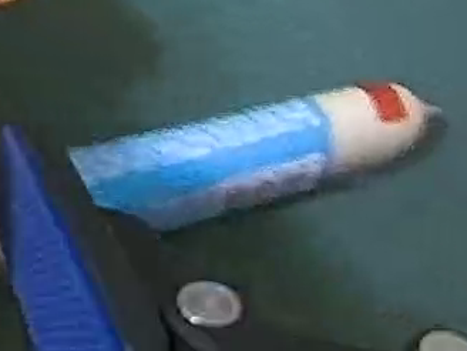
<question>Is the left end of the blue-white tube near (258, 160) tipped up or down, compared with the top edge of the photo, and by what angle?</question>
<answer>14 deg down</answer>
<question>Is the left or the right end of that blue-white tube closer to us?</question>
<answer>Left</answer>
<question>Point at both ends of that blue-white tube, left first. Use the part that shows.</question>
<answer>(75, 199) and (436, 111)</answer>
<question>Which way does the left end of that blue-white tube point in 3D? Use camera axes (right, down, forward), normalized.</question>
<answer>(-0.87, 0.17, -0.46)</answer>
